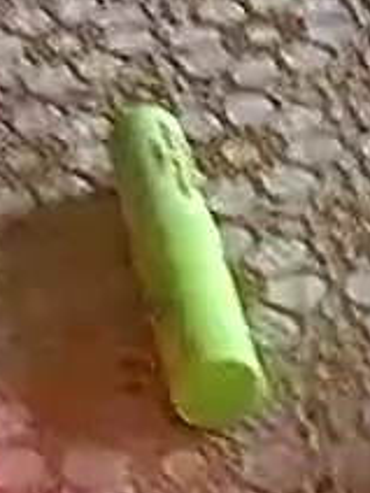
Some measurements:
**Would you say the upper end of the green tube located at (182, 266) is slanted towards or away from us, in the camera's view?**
away

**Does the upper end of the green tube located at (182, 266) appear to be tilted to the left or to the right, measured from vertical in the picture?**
left

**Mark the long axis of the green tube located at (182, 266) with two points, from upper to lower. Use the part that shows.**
(135, 99) and (233, 431)

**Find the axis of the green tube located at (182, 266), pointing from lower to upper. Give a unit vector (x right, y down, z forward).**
(-0.20, -0.64, 0.74)

